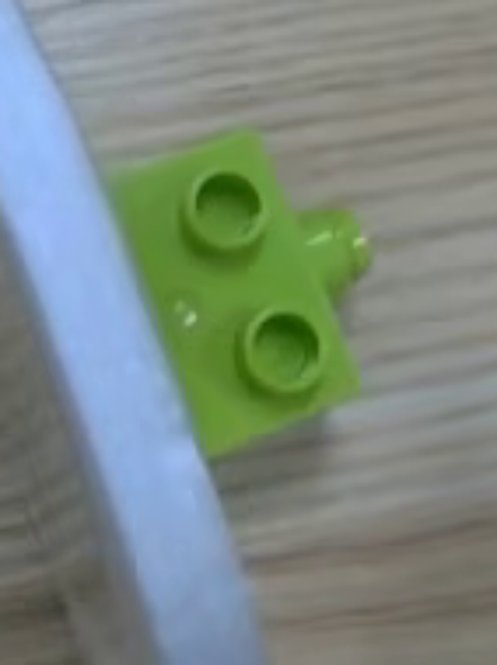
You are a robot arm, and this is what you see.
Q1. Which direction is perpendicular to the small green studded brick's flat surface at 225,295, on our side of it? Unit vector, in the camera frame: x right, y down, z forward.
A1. (-0.02, -0.09, -1.00)

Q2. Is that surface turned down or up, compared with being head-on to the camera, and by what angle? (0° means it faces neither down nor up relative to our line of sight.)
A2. 7° up

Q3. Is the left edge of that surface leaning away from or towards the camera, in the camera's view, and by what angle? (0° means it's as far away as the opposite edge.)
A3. 2° away

